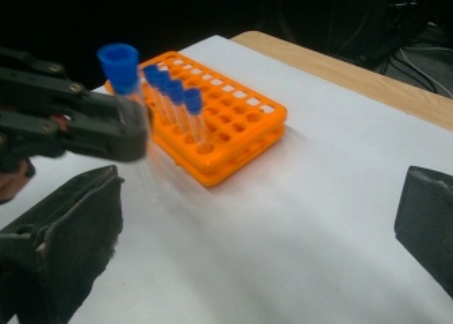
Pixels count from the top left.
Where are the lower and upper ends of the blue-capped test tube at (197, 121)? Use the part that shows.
(203, 153) and (189, 88)
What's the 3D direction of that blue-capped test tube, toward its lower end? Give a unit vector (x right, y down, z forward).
(0.08, 0.60, 0.79)
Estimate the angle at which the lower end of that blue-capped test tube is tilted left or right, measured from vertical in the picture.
12° right
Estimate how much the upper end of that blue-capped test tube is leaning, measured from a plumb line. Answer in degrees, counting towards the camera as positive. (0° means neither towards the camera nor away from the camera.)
7
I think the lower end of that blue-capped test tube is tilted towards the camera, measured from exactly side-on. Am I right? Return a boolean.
false
